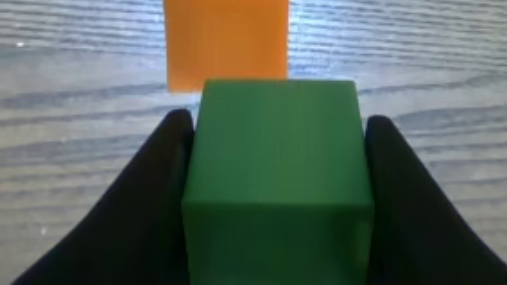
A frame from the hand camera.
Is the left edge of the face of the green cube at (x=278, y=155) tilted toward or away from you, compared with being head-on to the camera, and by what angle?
3 degrees toward
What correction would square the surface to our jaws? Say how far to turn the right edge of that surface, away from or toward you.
0 degrees
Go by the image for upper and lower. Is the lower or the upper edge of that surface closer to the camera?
lower
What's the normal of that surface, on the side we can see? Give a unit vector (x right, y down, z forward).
[0.01, -0.68, -0.74]
